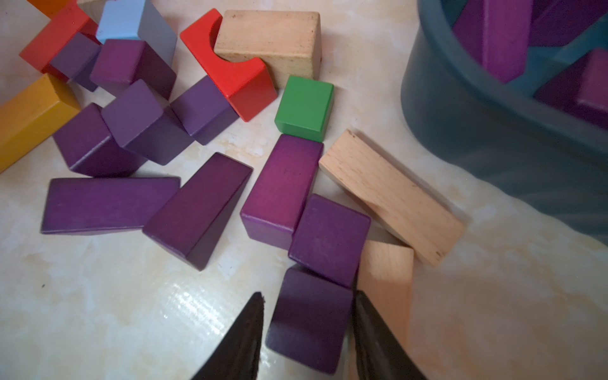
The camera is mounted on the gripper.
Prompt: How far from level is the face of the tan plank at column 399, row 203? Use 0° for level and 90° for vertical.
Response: 2 degrees.

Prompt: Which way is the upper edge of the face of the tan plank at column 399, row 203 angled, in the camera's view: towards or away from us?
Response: Away from us.

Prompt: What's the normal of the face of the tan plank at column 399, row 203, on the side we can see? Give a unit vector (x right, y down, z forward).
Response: [-0.13, -0.20, -0.97]

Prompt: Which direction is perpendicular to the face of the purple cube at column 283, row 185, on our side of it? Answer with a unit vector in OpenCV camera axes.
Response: [0.00, -0.56, -0.83]

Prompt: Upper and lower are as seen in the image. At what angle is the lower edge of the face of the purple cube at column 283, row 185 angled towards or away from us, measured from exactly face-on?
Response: Towards us by 35 degrees.

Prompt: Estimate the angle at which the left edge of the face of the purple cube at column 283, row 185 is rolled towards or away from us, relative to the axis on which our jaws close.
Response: 0 degrees.

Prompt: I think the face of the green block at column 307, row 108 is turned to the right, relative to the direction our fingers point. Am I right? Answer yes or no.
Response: No.

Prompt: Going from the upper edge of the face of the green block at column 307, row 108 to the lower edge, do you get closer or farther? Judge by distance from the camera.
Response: Closer.

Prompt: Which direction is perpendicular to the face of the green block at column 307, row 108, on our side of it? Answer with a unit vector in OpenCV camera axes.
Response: [-0.12, -0.20, -0.97]

